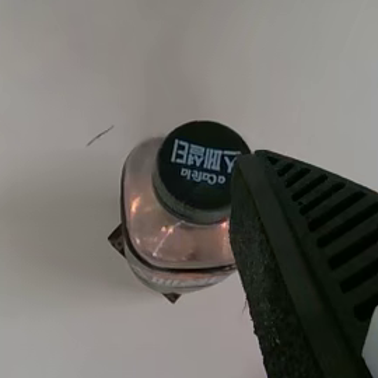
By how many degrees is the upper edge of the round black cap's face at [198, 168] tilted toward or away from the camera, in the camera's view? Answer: 18° away
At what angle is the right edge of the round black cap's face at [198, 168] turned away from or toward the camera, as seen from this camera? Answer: 7° away
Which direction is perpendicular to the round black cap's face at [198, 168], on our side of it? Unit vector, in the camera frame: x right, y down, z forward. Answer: x=0.11, y=-0.27, z=-0.96
